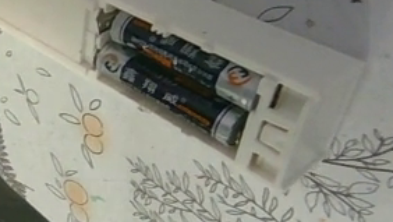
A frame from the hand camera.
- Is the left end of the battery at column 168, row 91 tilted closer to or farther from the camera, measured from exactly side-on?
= farther
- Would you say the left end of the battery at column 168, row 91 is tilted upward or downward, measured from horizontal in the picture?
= up
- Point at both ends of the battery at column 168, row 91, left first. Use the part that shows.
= column 100, row 49 and column 242, row 135
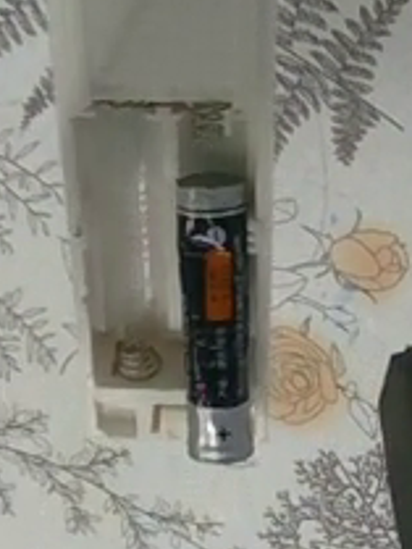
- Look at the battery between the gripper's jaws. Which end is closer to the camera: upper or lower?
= upper
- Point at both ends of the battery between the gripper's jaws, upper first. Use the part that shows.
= column 213, row 174 and column 218, row 463
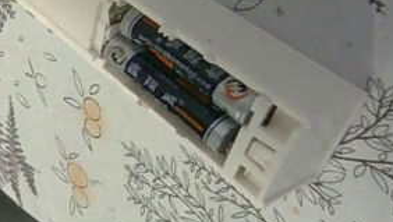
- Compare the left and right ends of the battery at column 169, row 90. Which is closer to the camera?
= right
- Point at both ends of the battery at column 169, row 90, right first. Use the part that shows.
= column 233, row 144 and column 111, row 40
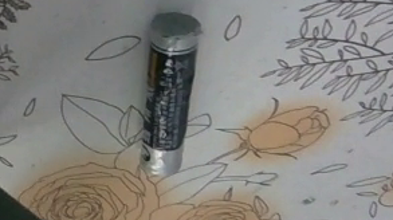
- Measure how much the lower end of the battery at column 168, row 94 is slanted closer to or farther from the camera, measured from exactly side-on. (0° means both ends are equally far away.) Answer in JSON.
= {"direction": "farther", "degrees": 39}
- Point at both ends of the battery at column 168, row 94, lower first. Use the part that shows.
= column 160, row 175 and column 175, row 12
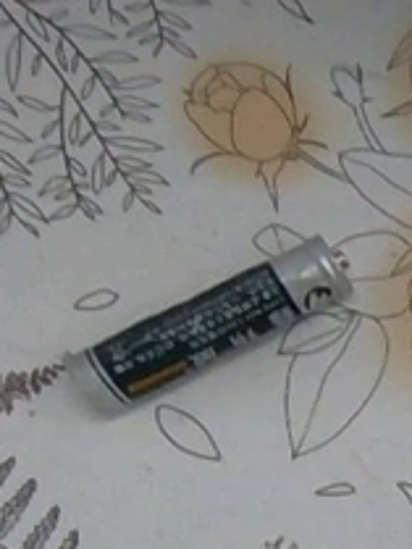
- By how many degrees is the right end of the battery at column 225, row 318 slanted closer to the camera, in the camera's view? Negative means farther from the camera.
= 6
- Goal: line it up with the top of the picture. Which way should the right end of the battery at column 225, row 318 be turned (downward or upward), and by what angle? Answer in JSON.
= {"turn": "down", "degrees": 26}
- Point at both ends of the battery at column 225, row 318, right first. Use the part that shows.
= column 346, row 259 and column 96, row 381
